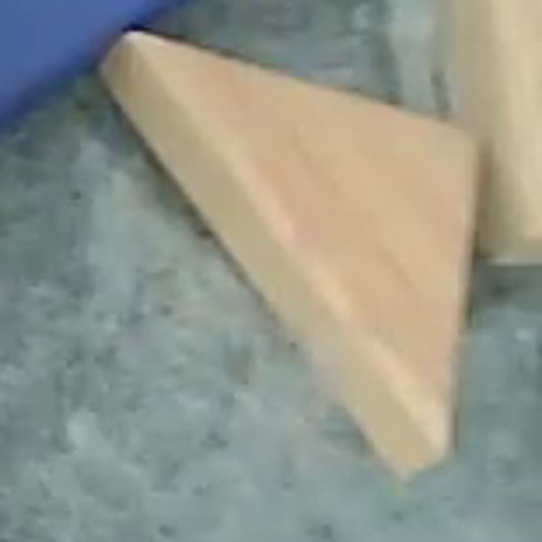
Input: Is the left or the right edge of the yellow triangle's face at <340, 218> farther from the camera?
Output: Right
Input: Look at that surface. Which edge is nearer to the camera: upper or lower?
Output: Lower
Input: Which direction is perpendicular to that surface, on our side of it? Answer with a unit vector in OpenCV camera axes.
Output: x=0.39, y=-0.35, z=-0.85
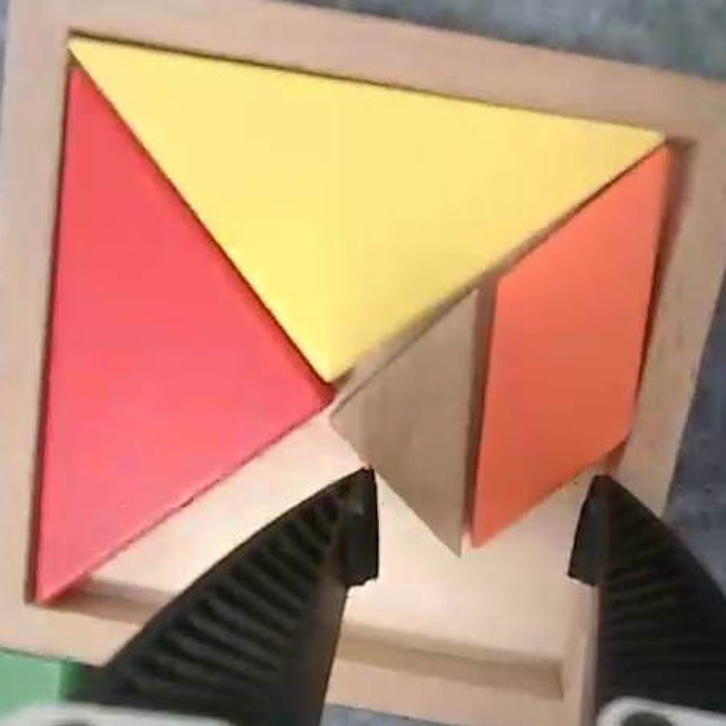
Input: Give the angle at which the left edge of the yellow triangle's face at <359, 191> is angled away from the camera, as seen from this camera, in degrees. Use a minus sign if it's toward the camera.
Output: 8
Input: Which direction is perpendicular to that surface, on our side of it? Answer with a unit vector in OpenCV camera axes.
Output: x=-0.13, y=0.16, z=-0.98
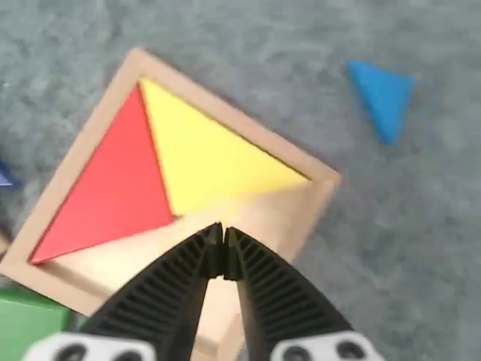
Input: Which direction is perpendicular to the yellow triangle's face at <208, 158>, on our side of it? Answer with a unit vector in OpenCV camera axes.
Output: x=0.10, y=0.02, z=-0.99
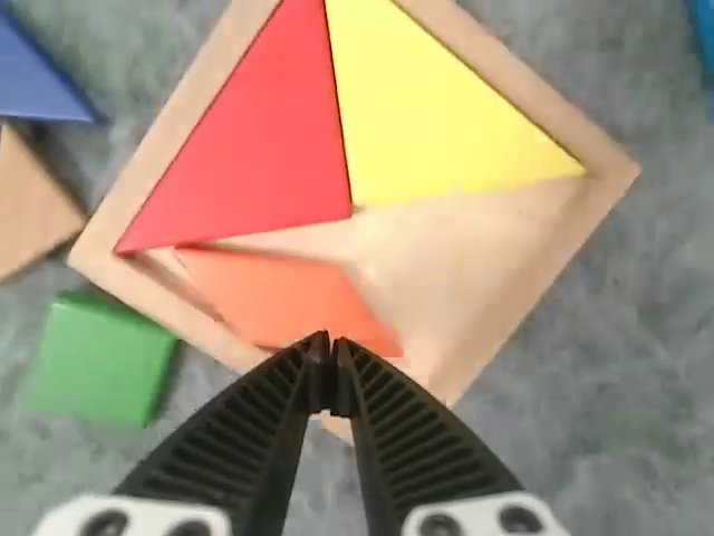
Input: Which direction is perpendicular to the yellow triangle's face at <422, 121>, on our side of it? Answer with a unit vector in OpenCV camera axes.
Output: x=0.06, y=0.18, z=-0.98
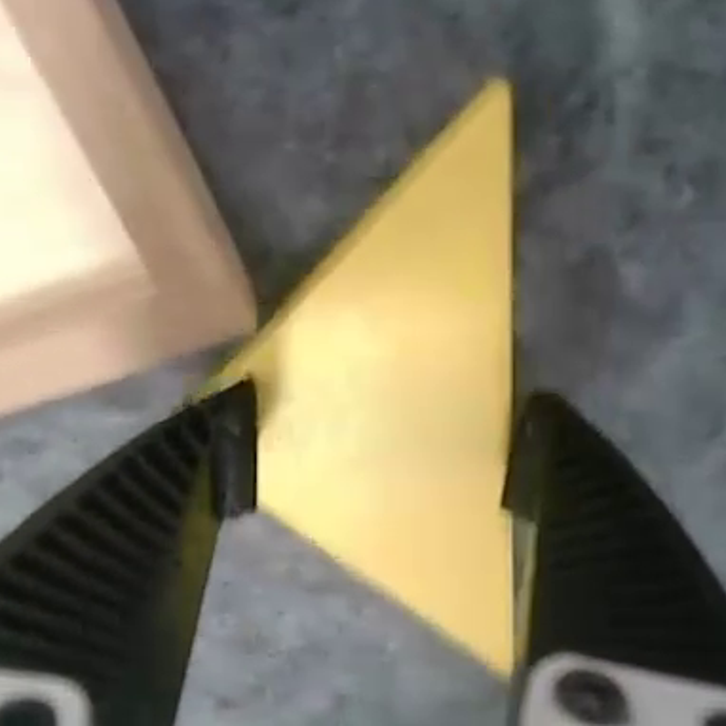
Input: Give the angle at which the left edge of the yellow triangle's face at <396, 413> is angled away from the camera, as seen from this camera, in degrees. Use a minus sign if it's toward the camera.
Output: -3
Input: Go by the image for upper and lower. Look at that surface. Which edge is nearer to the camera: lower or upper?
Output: Upper
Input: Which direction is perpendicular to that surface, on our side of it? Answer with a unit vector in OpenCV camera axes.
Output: x=0.00, y=0.54, z=-0.84
